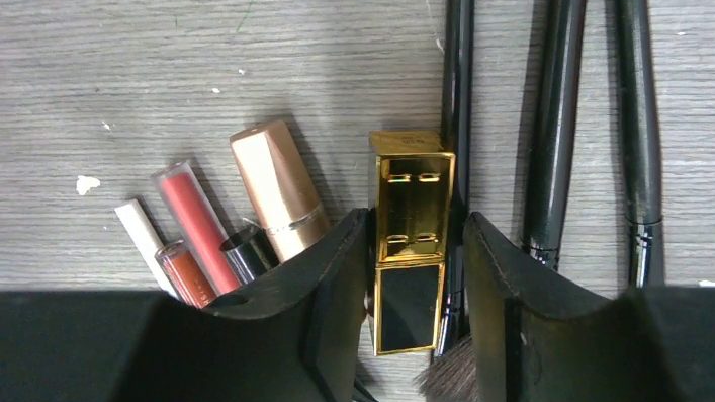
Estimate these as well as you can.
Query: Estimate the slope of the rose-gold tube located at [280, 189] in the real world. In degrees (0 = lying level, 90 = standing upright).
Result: 6°
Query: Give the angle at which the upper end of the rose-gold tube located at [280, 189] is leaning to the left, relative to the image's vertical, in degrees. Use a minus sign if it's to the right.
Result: 22
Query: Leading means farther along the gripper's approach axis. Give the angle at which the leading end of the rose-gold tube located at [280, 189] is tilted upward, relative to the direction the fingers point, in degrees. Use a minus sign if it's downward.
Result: 53
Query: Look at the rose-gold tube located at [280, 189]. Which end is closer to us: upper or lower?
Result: Upper
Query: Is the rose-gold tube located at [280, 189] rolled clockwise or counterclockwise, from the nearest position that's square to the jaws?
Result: CCW
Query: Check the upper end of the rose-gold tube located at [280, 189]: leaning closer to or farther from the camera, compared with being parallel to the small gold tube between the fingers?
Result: Farther
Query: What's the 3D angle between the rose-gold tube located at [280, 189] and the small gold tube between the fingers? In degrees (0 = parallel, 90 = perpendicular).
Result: 21°
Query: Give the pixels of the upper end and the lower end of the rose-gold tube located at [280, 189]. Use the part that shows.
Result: [255, 126] and [306, 251]
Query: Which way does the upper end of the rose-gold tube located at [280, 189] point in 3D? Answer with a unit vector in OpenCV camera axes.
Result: (-0.34, -0.91, -0.24)
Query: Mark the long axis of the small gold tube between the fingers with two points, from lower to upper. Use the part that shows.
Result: [403, 355] and [415, 130]
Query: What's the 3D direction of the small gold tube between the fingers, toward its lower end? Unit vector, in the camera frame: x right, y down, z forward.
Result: (-0.01, 0.94, 0.34)
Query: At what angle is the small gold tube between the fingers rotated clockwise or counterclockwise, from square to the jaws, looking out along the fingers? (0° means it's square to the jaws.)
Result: 4° CW
